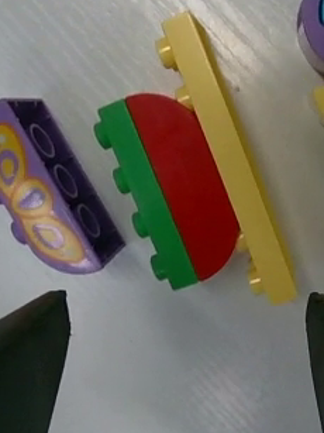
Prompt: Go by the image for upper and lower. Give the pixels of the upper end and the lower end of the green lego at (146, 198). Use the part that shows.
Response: (106, 105) and (185, 287)

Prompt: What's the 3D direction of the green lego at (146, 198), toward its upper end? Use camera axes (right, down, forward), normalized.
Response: (-0.39, -0.91, -0.11)

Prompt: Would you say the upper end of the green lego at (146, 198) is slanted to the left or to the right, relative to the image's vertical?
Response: to the left

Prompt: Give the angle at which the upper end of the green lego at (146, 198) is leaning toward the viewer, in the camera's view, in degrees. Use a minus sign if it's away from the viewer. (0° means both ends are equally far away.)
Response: 4

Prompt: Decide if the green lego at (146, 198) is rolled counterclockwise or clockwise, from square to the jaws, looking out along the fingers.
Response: counterclockwise

